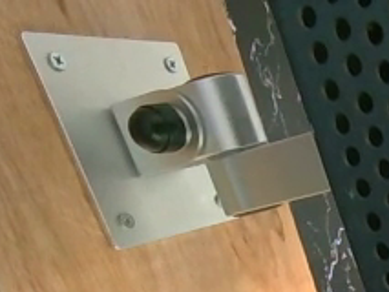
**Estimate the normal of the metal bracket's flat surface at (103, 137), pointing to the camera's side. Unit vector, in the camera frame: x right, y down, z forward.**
[0.71, -0.27, -0.65]

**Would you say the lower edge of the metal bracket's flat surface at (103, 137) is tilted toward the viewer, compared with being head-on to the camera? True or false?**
true

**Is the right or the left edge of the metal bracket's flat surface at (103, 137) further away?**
right

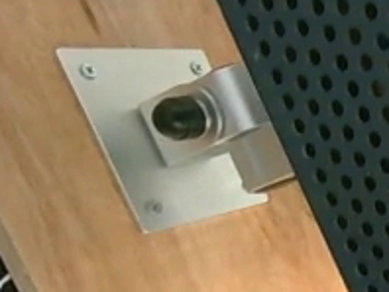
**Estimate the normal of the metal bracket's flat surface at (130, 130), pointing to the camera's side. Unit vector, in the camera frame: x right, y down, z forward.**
[0.63, -0.36, -0.69]

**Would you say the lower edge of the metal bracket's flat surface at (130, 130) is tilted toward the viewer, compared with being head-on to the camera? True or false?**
true

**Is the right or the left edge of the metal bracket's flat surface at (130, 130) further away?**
right

